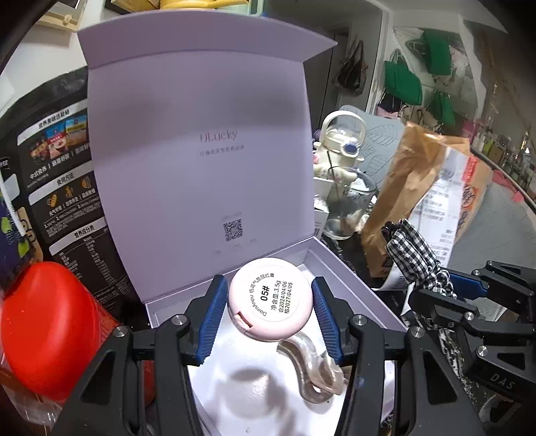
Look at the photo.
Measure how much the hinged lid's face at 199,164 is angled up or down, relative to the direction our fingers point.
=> 4 degrees down.
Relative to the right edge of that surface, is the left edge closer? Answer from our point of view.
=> Yes.
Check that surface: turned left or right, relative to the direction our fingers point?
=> Right.
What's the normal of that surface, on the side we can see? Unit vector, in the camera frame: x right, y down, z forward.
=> (0.54, 0.25, -0.80)
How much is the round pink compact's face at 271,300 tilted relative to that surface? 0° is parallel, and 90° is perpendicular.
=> 57 degrees.
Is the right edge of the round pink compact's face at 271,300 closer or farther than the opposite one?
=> Farther.
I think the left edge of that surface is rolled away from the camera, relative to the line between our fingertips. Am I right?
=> No.
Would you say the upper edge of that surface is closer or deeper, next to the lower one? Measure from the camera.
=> Deeper.
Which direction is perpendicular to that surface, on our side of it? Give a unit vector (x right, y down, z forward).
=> (0.17, -0.62, -0.76)
